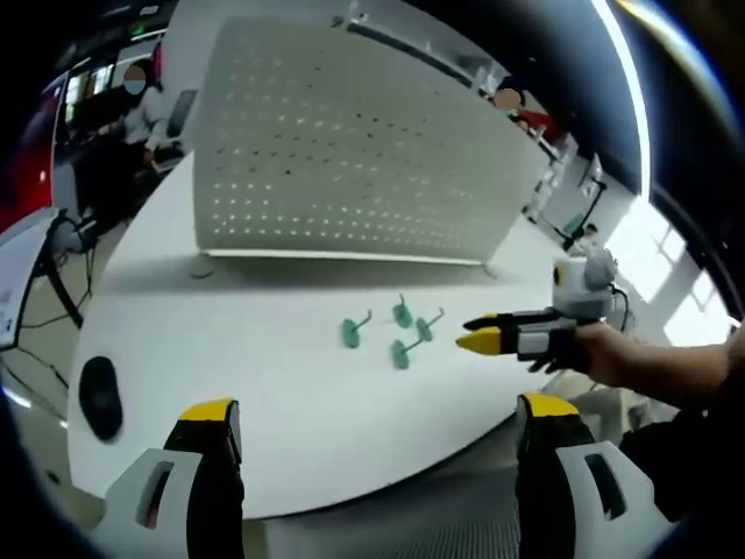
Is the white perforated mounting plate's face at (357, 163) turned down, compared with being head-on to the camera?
Yes.
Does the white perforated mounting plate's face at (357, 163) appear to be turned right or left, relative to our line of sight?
Right.
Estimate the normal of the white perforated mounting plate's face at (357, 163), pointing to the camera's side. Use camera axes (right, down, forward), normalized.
[0.35, 0.69, -0.63]
